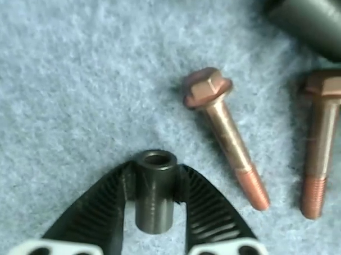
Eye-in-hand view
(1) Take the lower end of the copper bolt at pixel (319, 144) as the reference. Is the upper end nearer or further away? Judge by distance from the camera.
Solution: Nearer
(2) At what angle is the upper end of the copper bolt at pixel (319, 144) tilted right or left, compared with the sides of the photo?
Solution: Right by 6 degrees
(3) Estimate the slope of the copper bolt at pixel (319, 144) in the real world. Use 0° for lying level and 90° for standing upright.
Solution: 7 degrees
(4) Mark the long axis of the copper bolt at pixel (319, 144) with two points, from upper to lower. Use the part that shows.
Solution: (326, 69) and (311, 219)
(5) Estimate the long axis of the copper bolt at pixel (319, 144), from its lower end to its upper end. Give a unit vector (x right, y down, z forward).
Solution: (-0.18, -0.86, -0.48)
